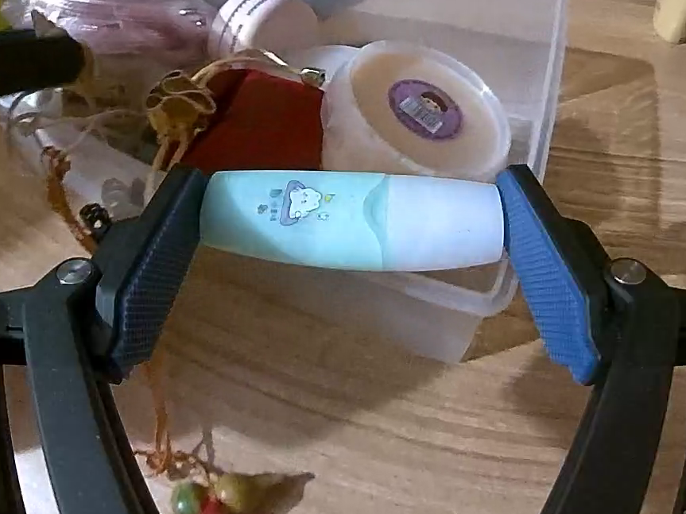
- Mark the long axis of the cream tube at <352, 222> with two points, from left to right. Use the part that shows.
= <201, 210> and <504, 224>
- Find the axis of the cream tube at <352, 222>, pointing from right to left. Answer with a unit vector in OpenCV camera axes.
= x=-1.00, y=-0.05, z=0.05
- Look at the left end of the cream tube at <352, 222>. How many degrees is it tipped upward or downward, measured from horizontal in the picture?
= Up by 3°.
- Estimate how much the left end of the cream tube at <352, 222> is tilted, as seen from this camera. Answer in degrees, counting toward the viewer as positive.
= -2
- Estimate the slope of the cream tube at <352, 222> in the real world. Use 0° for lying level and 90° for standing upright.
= 5°.
